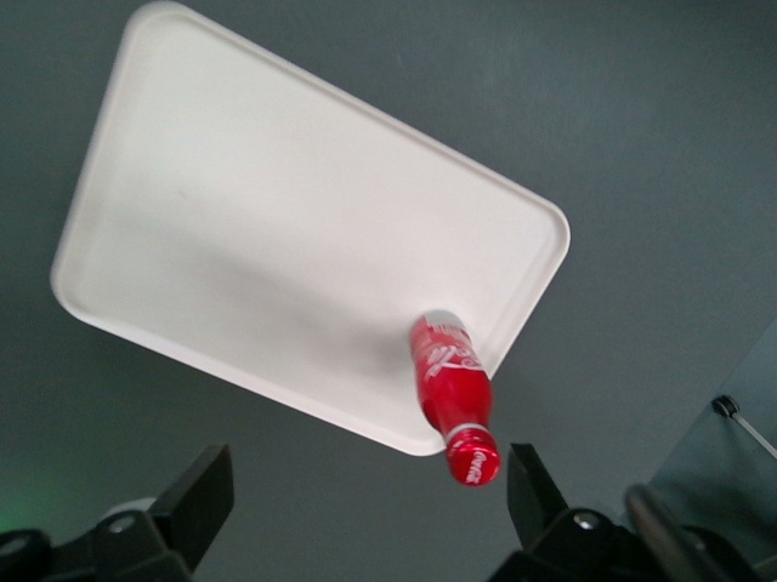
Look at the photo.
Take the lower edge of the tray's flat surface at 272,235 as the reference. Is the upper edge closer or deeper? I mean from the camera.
closer
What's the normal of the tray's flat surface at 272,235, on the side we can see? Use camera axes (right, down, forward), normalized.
x=0.04, y=0.31, z=-0.95
